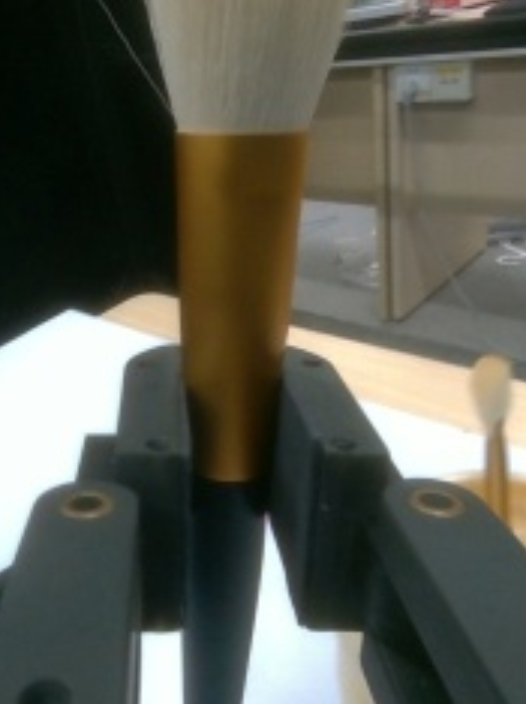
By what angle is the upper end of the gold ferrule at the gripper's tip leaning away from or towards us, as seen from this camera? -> 22 deg towards us
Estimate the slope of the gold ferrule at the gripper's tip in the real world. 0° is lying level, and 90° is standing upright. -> 80 deg
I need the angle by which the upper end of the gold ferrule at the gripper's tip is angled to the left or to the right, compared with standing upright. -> 7 deg to the right
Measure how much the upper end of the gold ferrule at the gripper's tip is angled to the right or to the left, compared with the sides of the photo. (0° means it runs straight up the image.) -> 2 deg to the right
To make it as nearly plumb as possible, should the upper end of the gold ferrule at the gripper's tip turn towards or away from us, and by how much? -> turn it 7 deg towards us
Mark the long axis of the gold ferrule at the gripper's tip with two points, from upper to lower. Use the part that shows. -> (245, 133) and (231, 481)
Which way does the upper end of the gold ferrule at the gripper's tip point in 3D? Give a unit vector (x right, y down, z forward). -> [0.05, -0.91, -0.41]
